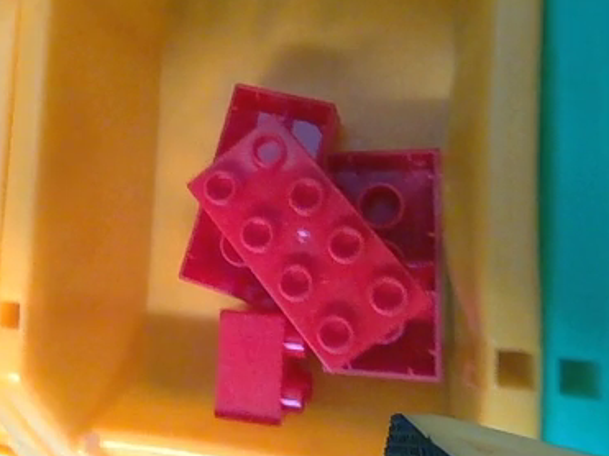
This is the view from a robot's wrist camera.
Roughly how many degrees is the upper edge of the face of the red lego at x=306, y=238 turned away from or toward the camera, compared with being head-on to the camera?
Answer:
3 degrees away
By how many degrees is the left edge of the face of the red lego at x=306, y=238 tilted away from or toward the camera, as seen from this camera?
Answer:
6 degrees away
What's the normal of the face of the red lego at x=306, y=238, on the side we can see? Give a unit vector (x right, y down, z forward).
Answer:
x=-0.10, y=-0.07, z=-0.99
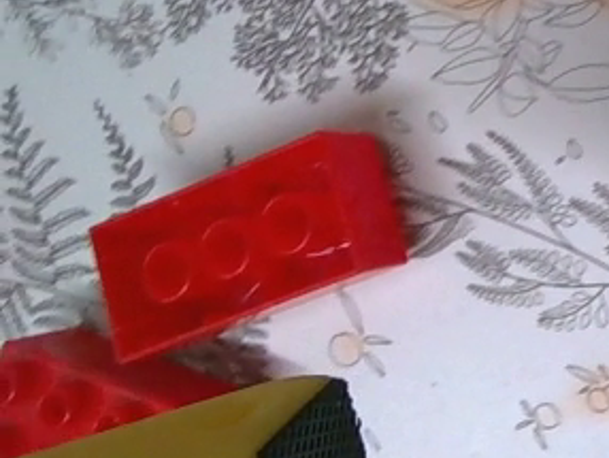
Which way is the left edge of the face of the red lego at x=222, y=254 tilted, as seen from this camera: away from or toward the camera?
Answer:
away
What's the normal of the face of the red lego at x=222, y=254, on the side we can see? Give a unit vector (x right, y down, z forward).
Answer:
x=-0.58, y=0.09, z=-0.81
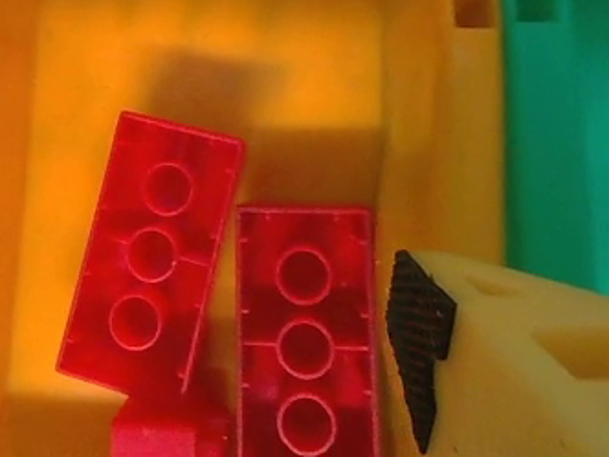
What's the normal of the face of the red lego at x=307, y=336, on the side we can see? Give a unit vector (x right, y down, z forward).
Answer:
x=-0.01, y=0.05, z=-1.00
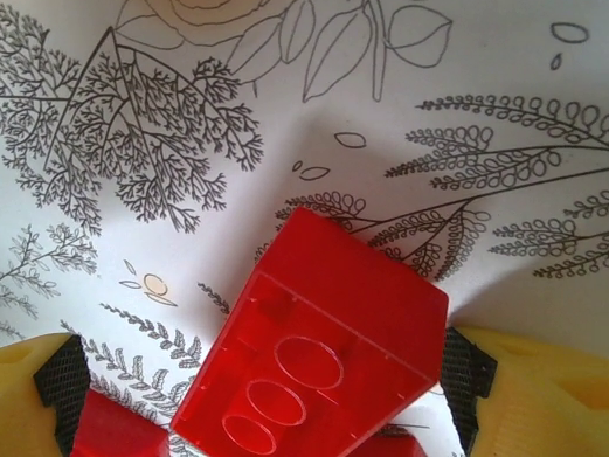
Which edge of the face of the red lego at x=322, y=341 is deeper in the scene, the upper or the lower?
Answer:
lower
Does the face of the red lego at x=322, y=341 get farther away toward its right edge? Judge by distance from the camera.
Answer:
no
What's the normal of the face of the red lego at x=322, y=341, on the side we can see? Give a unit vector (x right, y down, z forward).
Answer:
x=-0.35, y=0.53, z=-0.77
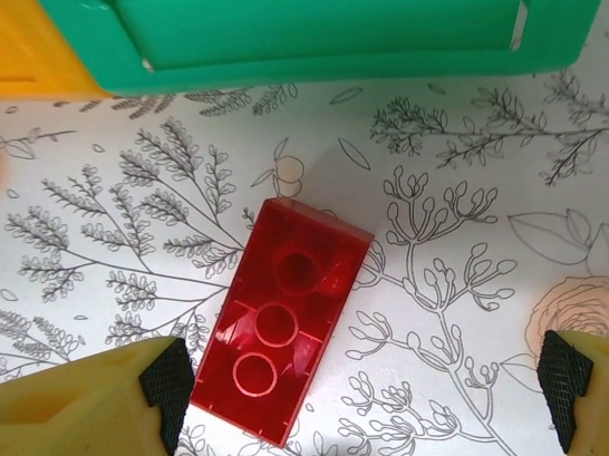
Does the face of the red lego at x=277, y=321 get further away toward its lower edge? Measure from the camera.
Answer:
yes
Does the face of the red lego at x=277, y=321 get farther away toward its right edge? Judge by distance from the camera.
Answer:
no
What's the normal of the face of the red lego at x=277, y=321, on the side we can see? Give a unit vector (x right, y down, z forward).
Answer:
x=-0.21, y=0.14, z=-0.97
